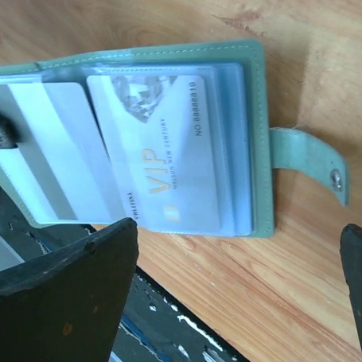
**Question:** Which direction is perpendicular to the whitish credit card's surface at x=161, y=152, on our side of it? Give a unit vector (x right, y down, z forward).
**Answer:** (-0.29, 0.55, -0.79)

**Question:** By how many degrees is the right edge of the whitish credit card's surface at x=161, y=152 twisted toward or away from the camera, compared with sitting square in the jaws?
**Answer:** 7 degrees toward the camera

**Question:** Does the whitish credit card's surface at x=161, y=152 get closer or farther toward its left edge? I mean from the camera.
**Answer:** farther

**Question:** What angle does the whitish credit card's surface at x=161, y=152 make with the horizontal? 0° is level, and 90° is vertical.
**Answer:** 29 degrees

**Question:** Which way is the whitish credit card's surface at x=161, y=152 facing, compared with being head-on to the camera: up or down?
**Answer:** down

